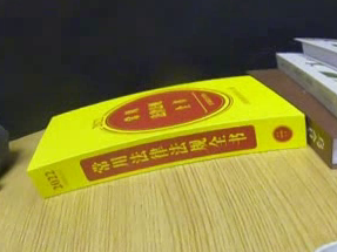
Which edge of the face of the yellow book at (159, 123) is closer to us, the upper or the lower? the lower edge
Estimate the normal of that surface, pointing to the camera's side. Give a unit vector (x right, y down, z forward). (-0.22, -0.90, -0.38)
